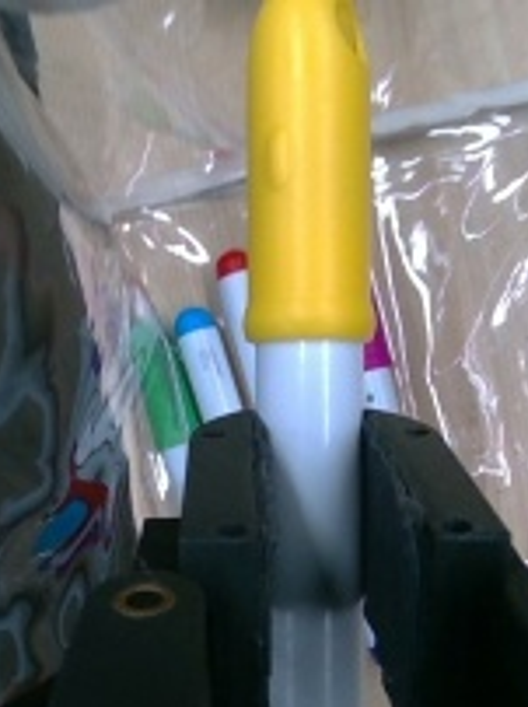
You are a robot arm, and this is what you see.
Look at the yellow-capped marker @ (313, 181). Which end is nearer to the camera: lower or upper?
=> The lower end.
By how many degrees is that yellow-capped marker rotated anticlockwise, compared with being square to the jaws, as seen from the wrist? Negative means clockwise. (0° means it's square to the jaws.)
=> 0
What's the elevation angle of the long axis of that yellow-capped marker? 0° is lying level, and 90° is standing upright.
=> 3 degrees.
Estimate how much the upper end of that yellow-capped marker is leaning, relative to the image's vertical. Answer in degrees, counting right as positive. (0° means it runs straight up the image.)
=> 1
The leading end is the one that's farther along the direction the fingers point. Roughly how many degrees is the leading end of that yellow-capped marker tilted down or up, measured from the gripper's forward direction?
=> 71 degrees up.
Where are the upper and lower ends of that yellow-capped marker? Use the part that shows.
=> (315, 0) and (311, 341)
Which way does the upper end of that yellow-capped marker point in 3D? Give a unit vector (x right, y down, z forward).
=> [0.01, -0.99, 0.10]
